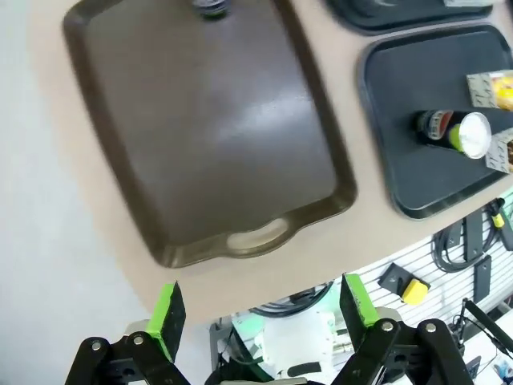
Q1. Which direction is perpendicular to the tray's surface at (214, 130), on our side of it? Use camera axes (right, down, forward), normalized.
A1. x=0.05, y=0.27, z=-0.96

